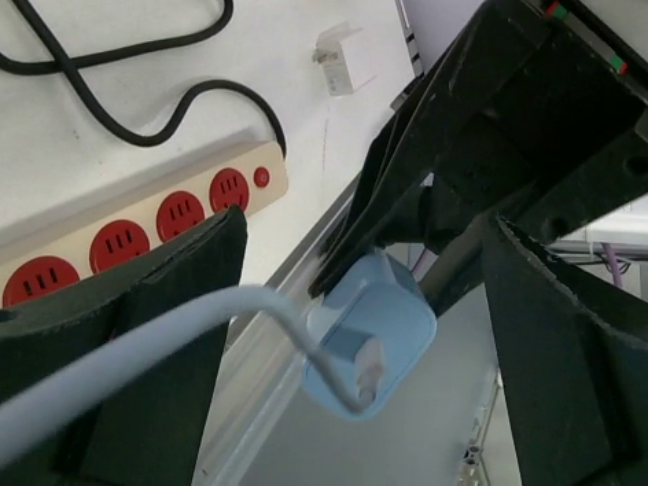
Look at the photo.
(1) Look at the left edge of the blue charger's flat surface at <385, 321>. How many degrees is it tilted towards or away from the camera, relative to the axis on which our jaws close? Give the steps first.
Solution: Normal (right, down, forward): [0.02, 0.16, -0.99]
Line between the fingertips: [0.99, 0.02, -0.12]
Result: Towards by 8°.
